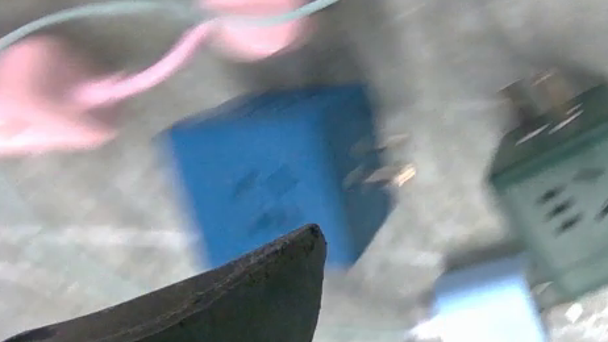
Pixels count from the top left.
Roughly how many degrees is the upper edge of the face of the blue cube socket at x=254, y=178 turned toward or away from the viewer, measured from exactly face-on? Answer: 22 degrees toward
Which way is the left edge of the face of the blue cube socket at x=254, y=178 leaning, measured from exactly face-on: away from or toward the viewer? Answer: away
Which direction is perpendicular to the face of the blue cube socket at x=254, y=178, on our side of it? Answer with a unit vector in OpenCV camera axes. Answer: (-0.38, 0.33, -0.86)
